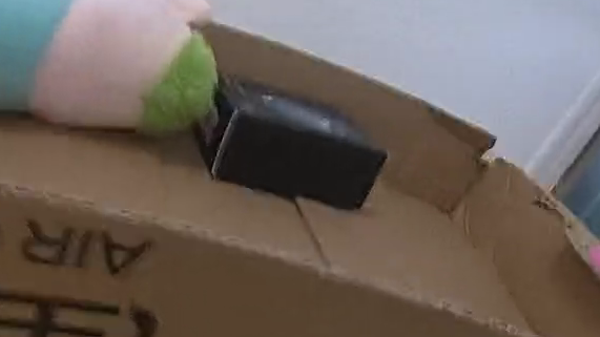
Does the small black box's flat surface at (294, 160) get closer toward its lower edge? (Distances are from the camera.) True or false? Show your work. Normal (right, down, forward): x=0.30, y=0.34, z=-0.89
Result: false
